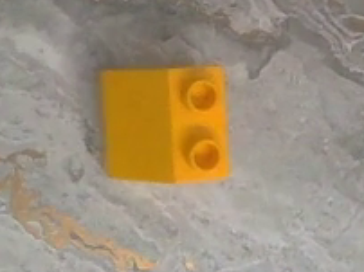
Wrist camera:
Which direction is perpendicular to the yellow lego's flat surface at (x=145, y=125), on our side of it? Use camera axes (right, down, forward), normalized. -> [-0.69, 0.18, -0.70]
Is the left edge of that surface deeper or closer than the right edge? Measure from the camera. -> deeper
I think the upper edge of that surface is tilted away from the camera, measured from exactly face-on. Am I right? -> no
